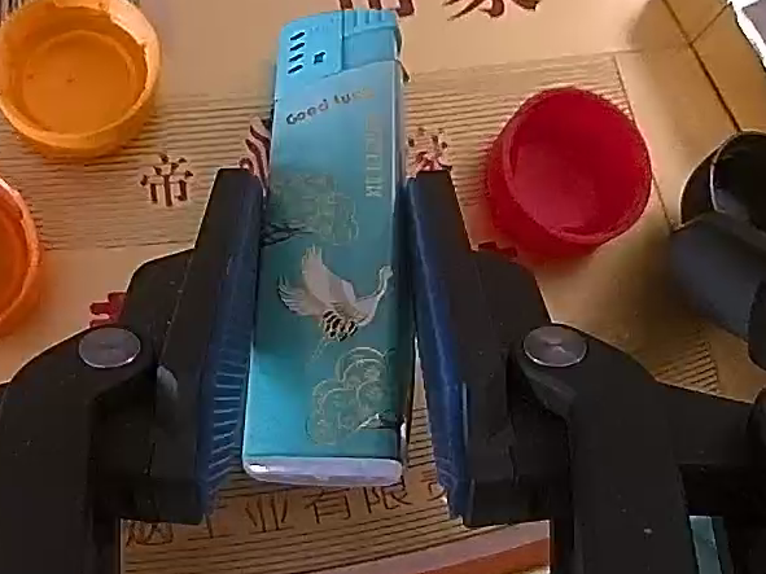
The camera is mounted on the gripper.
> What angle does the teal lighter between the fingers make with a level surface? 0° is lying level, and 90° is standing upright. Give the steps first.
Ends: upper <346, 10>; lower <322, 485>
Axis, lower to upper (right, down, forward): [0.02, -0.96, 0.28]
Up: [0.18, -0.29, -0.94]
Result: 1 deg
